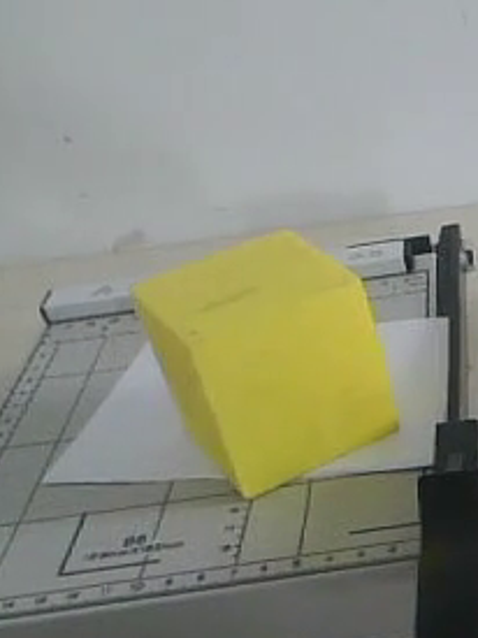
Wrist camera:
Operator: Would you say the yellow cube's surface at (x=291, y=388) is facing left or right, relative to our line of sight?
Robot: Right.
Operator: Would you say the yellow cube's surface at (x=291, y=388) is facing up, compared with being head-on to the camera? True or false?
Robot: False.
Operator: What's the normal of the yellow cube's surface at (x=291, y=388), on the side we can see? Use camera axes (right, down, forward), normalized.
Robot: [0.34, 0.35, -0.87]
